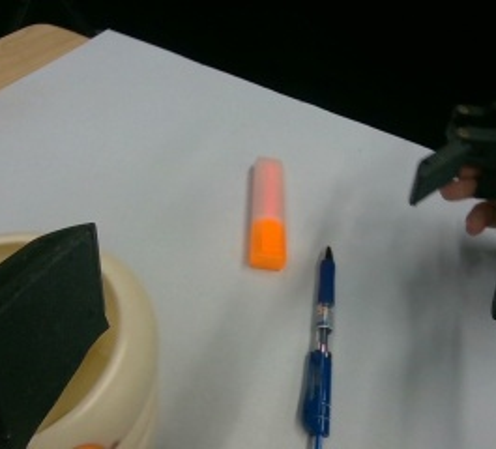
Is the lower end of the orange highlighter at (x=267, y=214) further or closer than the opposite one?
Closer
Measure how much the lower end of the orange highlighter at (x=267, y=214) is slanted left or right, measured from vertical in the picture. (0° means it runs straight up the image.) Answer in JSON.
{"direction": "left", "degrees": 1}
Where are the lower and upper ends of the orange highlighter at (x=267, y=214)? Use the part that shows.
(x=267, y=270) and (x=268, y=158)
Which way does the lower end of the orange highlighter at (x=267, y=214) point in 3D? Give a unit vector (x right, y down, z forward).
[-0.04, 0.74, -0.67]
